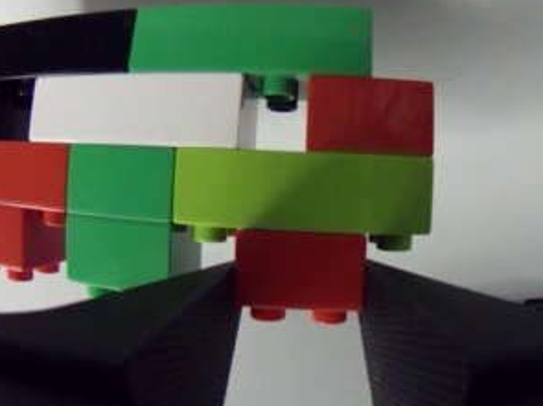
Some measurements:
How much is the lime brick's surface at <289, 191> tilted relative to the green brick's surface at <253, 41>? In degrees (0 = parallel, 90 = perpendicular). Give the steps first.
Normal (right, down, forward): (-0.08, 0.00, -1.00)
Other normal: (-0.08, 0.02, -1.00)
Result: 1 deg

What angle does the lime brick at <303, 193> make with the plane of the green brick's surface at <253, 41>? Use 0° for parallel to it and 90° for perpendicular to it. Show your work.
Ends: left <174, 186>; right <432, 198>
Axis, right to left (right, down, forward): (-1.00, -0.05, 0.08)
Other normal: (-0.08, 0.02, -1.00)
Result: 0 deg

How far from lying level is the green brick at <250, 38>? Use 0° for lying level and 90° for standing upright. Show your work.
Ends: right <372, 42>; left <129, 42>
Axis, left to right (right, down, forward): (1.00, 0.03, -0.08)
Up: (-0.13, 0.93, -0.36)
Result: 4 deg

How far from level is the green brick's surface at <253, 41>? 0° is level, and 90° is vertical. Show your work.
Normal (right, down, forward): (-0.08, 0.02, -1.00)
Up: (-0.13, 0.93, -0.36)
Result: 68 deg

